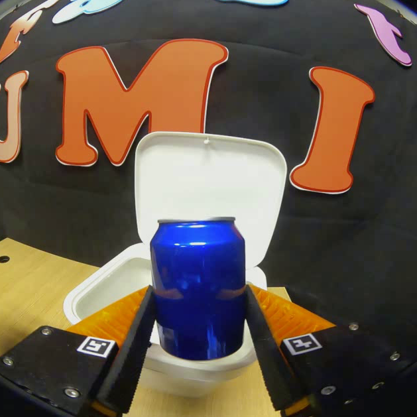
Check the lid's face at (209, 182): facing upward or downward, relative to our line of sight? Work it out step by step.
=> Normal (right, down, forward): [-0.18, 0.41, -0.89]
Result: Down.
